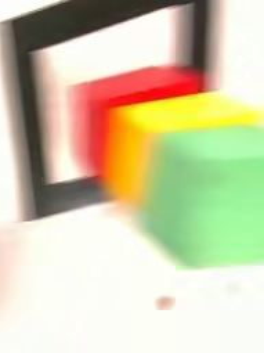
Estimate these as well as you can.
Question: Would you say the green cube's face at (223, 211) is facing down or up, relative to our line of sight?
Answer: Down

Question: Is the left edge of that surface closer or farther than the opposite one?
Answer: Closer

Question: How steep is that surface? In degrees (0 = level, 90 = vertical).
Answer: 13 degrees

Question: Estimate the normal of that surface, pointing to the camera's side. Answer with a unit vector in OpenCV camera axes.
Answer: [0.21, 0.21, -0.96]

